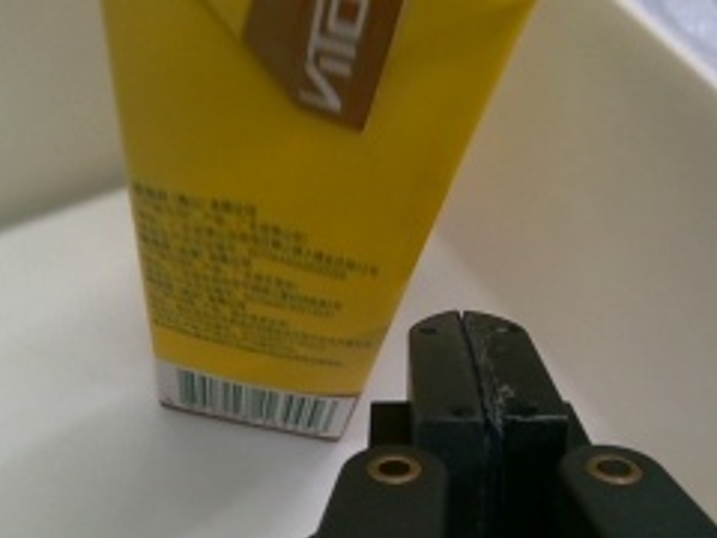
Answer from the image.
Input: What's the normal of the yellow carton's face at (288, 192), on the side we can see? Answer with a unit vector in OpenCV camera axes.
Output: [-0.13, 0.76, -0.63]
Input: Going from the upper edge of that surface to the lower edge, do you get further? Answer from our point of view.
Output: Yes.
